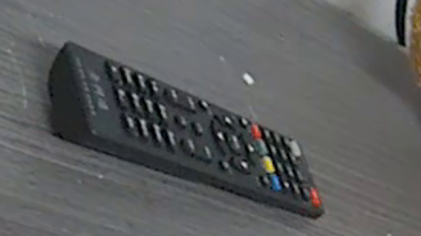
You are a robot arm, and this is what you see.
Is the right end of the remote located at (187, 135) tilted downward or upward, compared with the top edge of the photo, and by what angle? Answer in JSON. {"direction": "down", "degrees": 22}
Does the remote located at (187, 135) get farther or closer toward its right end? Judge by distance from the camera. farther
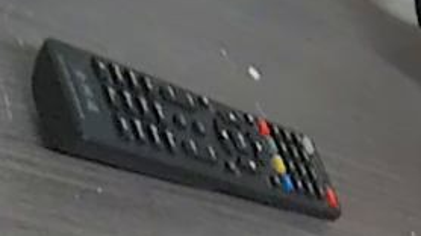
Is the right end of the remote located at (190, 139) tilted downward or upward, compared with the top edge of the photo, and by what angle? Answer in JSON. {"direction": "down", "degrees": 18}
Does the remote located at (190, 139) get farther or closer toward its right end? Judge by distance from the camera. farther
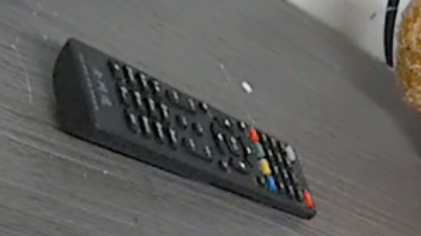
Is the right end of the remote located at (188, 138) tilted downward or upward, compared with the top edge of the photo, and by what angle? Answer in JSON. {"direction": "down", "degrees": 24}
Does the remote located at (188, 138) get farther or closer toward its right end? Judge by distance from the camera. farther
